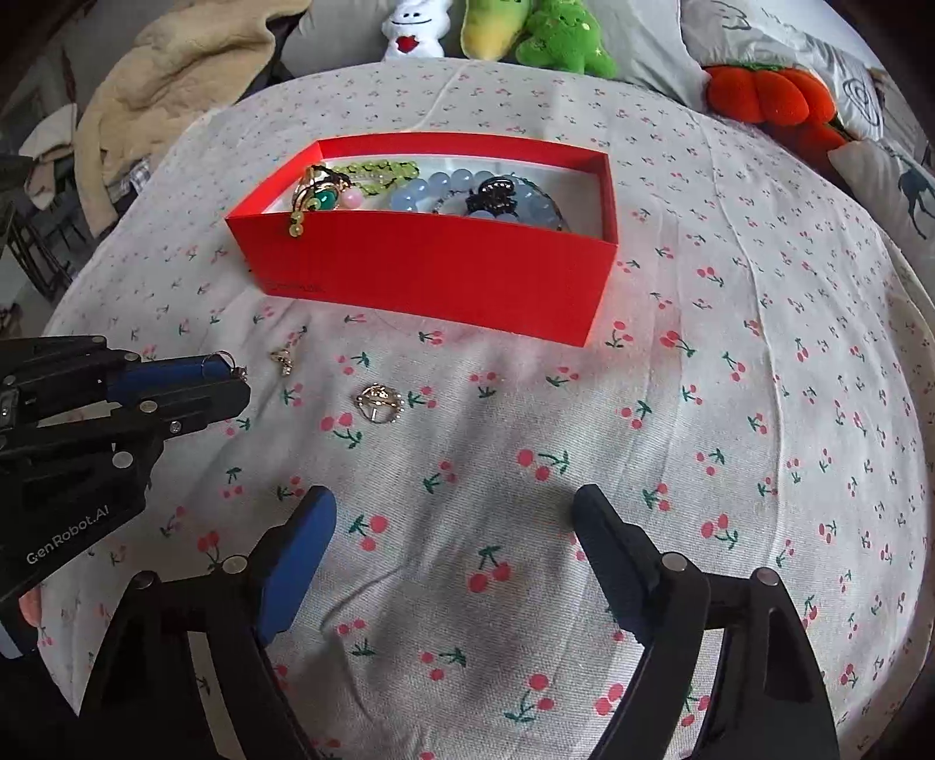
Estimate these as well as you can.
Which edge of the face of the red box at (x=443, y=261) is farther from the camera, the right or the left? the left edge
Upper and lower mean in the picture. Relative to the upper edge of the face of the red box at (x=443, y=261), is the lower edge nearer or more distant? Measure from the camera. more distant
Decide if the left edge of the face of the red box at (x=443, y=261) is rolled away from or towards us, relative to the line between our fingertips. away from us
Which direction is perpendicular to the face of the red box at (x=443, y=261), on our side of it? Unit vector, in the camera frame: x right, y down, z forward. x=-0.27, y=0.80, z=-0.53
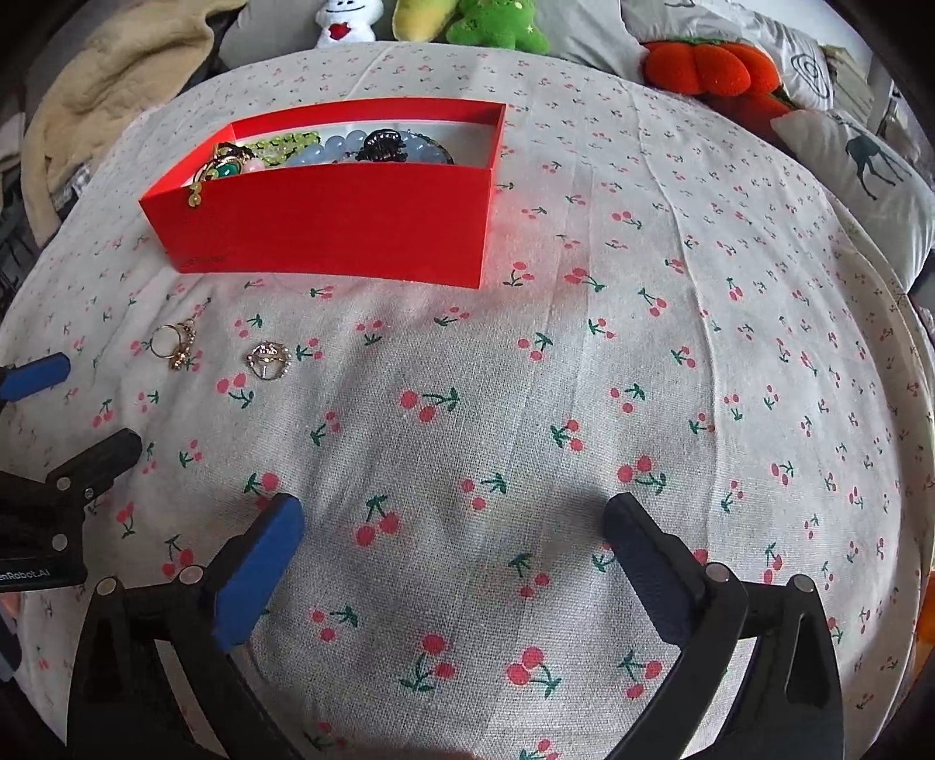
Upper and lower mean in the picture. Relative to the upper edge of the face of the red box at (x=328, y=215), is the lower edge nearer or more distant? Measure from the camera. more distant
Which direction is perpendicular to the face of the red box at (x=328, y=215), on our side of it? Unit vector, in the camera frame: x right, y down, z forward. x=-0.14, y=0.84, z=-0.53
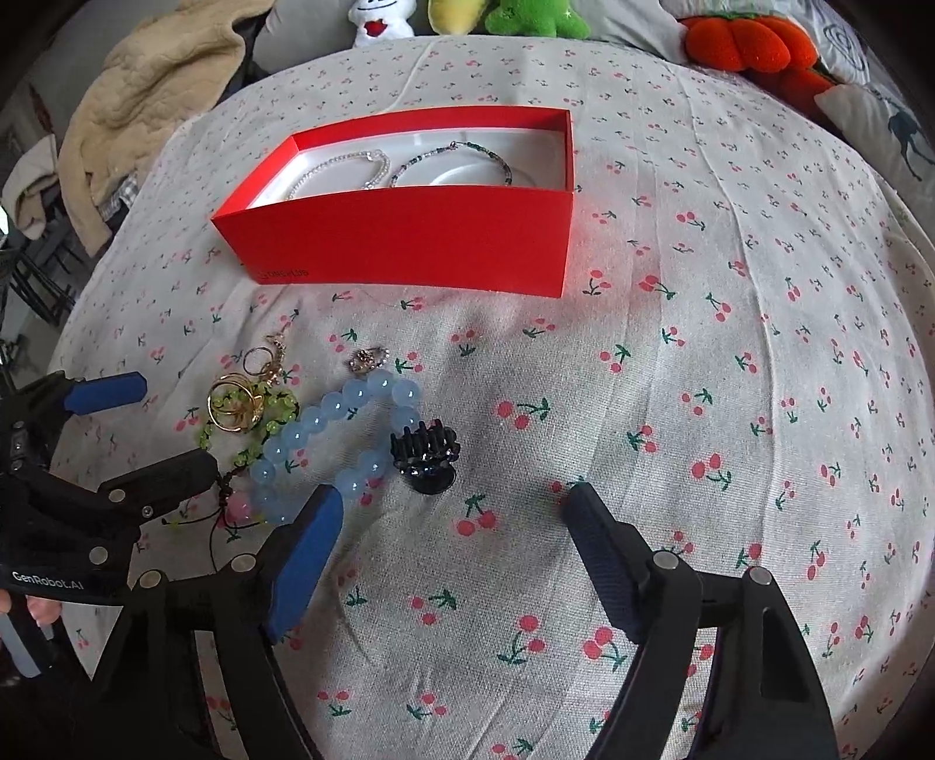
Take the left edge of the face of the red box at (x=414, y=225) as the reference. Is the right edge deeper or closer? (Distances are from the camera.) closer
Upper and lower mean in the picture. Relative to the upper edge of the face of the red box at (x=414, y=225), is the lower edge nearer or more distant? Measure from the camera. more distant
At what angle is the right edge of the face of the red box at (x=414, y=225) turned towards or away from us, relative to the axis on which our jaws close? 13 deg towards us
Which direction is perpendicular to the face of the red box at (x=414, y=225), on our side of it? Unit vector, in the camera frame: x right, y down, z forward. x=-0.21, y=0.87, z=-0.45
